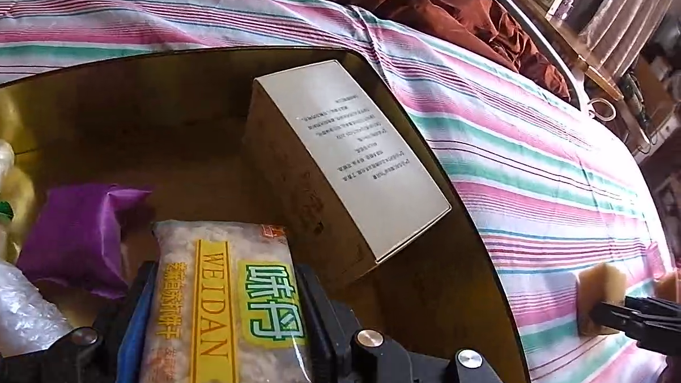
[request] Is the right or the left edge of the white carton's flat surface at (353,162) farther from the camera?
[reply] Right
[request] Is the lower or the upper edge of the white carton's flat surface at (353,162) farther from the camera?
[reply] Upper
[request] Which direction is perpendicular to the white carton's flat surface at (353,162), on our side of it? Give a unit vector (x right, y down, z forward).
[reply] (0.36, -0.47, -0.80)
